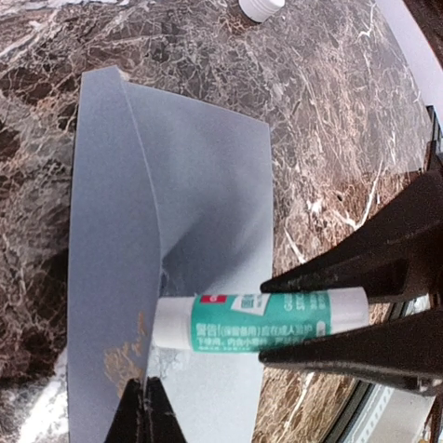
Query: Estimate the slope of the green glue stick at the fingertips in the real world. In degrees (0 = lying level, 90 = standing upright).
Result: 50°
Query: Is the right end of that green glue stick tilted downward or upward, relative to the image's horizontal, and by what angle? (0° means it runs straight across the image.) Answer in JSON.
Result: {"direction": "up", "degrees": 4}
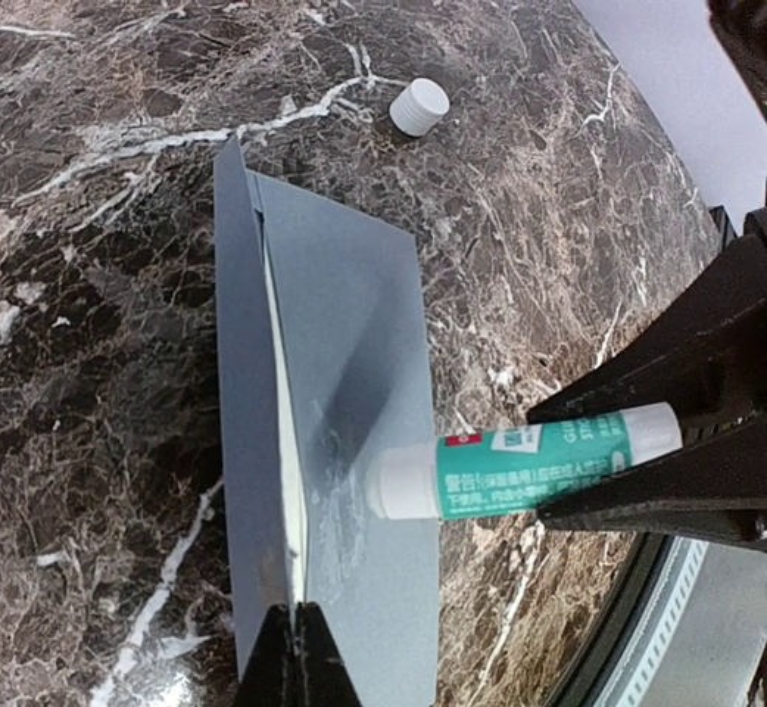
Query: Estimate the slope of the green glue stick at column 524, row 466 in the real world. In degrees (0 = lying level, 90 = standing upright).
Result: 48°
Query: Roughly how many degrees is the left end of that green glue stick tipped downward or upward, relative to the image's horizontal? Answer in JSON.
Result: {"direction": "down", "degrees": 14}
